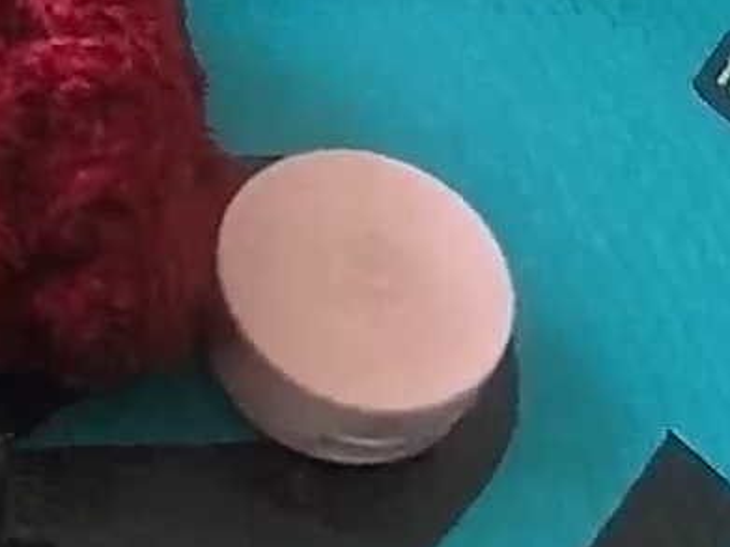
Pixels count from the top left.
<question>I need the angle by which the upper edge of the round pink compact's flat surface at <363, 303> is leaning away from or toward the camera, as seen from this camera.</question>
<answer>35° away</answer>
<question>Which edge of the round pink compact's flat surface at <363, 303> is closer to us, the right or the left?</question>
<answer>left</answer>
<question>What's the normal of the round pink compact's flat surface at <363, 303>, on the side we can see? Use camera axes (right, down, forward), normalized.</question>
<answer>[0.27, -0.57, -0.77]</answer>
